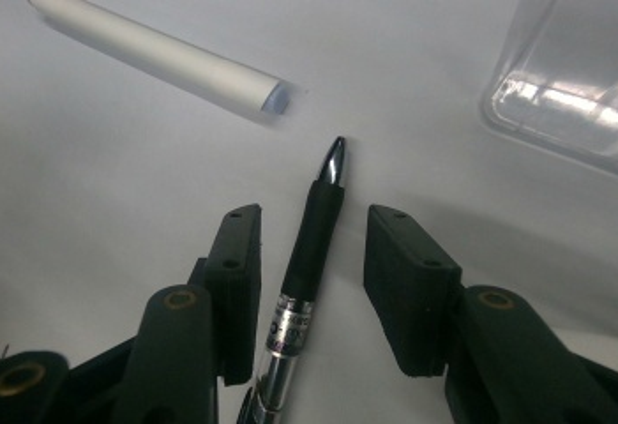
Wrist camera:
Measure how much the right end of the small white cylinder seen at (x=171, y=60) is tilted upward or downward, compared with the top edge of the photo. 22 degrees down
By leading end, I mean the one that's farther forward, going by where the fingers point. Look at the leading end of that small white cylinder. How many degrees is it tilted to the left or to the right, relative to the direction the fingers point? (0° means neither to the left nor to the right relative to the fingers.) 57 degrees left
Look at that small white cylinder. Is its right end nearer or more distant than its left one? Nearer
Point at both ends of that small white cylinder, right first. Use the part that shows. (x=285, y=105) and (x=30, y=5)
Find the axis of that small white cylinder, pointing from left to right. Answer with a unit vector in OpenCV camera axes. (0.84, 0.44, -0.33)
